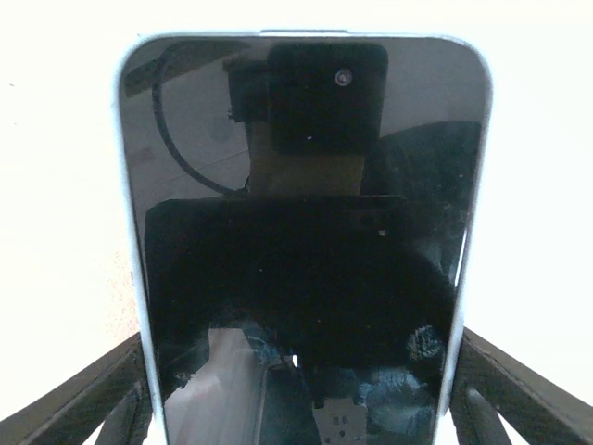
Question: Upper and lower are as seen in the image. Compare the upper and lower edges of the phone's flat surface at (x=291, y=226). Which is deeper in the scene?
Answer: The lower edge.

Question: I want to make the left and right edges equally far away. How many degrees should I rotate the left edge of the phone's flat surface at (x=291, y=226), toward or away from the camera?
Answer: Turn it toward the camera by 1 degree.

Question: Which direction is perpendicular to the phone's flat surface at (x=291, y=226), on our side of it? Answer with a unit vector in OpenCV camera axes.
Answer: (-0.01, 0.29, -0.96)

